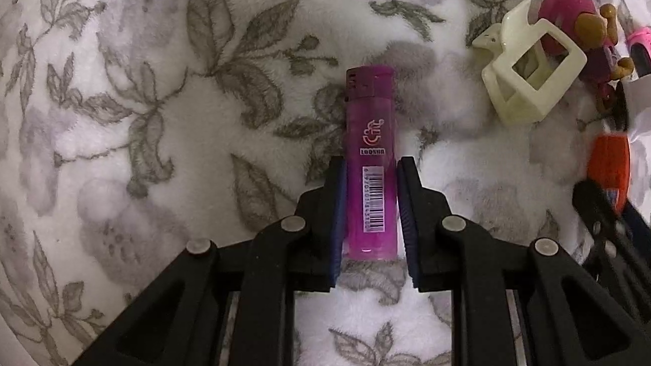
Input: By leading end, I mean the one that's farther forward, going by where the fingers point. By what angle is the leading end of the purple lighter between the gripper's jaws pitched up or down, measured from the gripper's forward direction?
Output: Up by 55 degrees.
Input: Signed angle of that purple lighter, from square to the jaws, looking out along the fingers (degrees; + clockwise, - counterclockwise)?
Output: -1
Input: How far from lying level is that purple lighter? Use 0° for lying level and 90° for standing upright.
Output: 5 degrees.
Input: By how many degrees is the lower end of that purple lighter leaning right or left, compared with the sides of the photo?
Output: Right by 1 degree.
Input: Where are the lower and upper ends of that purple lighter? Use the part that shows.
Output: (371, 259) and (369, 65)
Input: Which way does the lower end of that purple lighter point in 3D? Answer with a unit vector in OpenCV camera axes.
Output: [-0.02, 1.00, -0.04]
